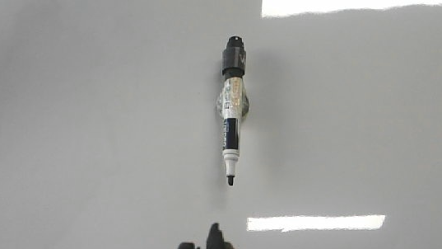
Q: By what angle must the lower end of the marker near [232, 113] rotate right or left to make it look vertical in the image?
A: turn it right by 2 degrees
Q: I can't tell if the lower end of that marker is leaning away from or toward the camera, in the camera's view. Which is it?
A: toward
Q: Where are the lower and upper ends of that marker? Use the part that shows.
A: [230, 185] and [235, 36]
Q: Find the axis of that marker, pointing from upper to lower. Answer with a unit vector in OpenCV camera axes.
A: x=-0.04, y=0.95, z=-0.31
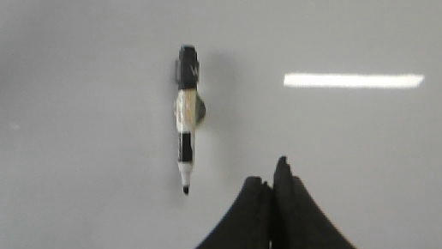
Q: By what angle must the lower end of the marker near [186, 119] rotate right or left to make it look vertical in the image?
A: turn it right by 1 degree
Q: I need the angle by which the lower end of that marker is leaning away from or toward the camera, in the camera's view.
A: 0 degrees
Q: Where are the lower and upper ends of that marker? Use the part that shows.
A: [185, 194] and [187, 45]
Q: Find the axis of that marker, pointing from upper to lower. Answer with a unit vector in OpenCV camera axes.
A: x=-0.01, y=1.00, z=0.02
